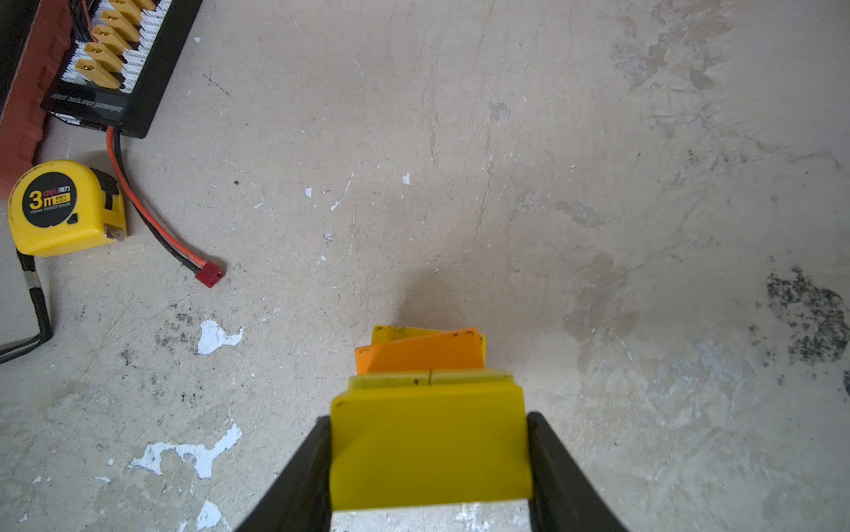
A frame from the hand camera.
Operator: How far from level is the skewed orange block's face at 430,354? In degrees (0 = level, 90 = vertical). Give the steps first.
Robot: Normal (right, down, forward): (-0.07, -0.27, -0.96)
Up: (-0.02, -0.21, -0.98)
Result: 5 deg
